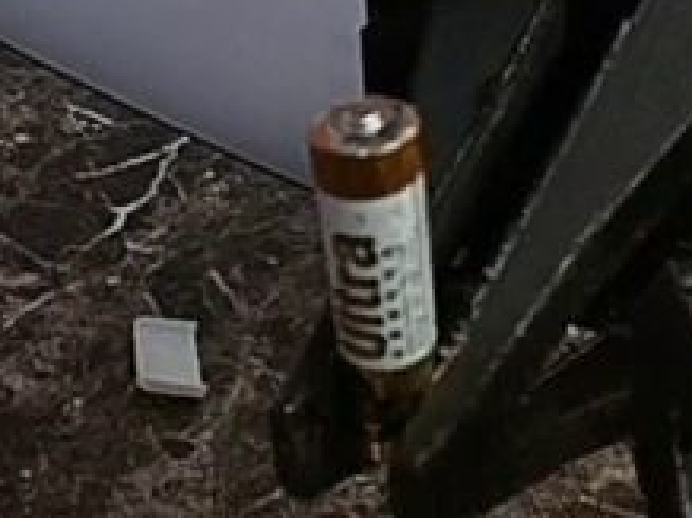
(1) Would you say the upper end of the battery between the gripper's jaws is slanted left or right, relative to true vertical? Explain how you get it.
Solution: Ends: upper (364, 99); lower (401, 437)
Axis, lower to upper (right, down, forward): (-0.10, -0.76, -0.65)
Up: (0.24, -0.81, -0.53)
Result: left
